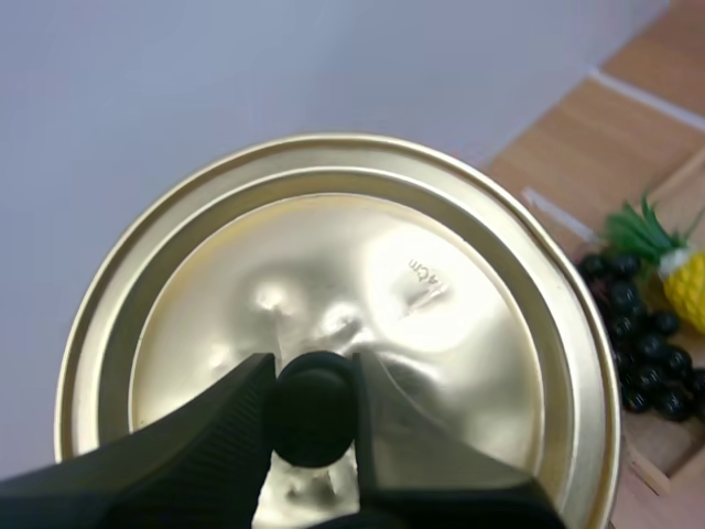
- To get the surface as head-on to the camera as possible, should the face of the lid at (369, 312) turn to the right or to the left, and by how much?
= Turn it 6 deg right
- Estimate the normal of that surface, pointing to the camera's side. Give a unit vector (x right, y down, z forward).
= [-0.14, -0.12, -0.98]
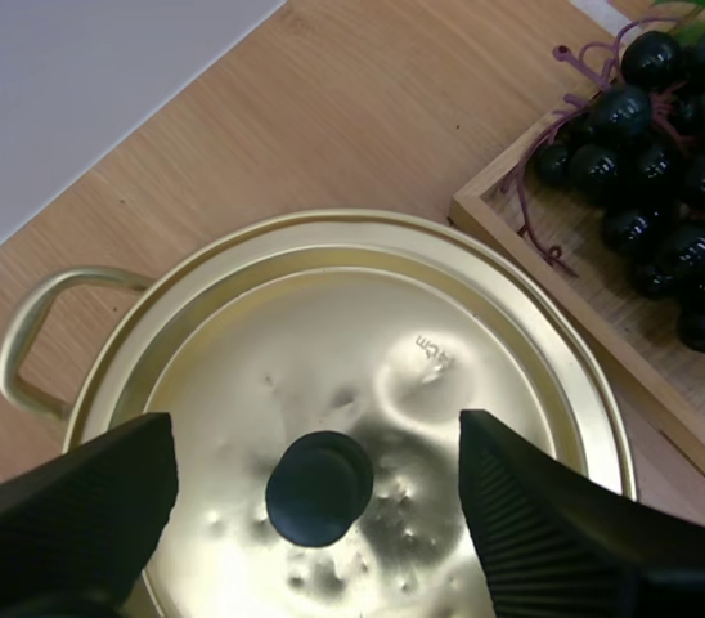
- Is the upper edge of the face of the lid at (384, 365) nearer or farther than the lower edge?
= Farther
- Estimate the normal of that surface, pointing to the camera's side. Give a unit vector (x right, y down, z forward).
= [-0.14, -0.25, -0.96]
